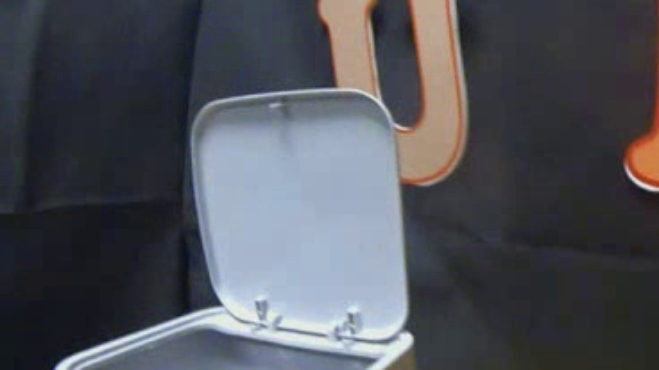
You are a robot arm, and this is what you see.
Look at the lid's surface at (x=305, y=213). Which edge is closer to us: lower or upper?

the upper edge

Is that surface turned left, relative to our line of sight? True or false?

true

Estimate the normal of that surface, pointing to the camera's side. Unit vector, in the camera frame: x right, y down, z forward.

(-0.51, 0.13, -0.85)

